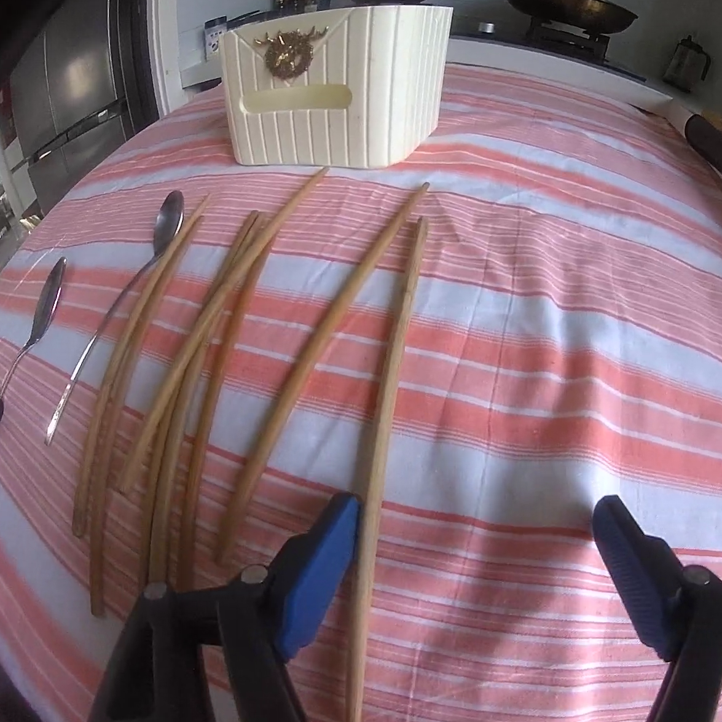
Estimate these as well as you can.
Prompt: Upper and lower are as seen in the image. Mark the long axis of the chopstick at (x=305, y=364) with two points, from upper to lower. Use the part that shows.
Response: (x=426, y=183) and (x=217, y=562)

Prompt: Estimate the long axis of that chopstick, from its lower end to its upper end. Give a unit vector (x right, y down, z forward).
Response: (0.39, -0.78, 0.48)

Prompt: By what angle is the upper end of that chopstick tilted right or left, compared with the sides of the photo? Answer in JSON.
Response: {"direction": "right", "degrees": 29}

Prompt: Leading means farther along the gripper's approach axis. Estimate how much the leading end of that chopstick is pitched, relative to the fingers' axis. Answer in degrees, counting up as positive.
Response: 44

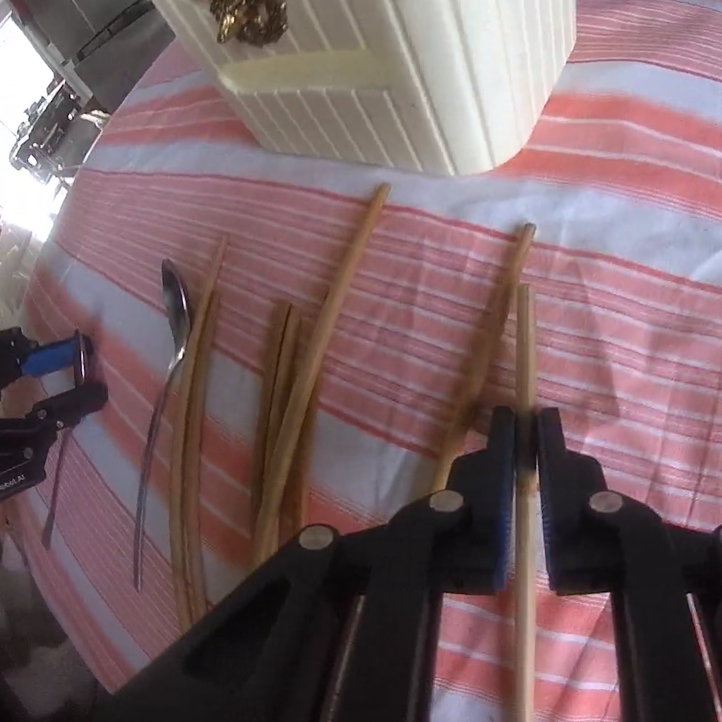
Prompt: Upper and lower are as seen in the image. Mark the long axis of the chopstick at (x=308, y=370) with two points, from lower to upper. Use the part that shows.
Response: (x=258, y=563) and (x=387, y=183)

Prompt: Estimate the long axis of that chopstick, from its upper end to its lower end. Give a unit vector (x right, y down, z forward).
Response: (-0.34, 0.94, -0.08)

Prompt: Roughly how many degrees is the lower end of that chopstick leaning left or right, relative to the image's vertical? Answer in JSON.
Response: {"direction": "left", "degrees": 19}

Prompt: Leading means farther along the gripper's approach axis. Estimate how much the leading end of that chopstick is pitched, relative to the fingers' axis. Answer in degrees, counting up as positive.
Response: 56

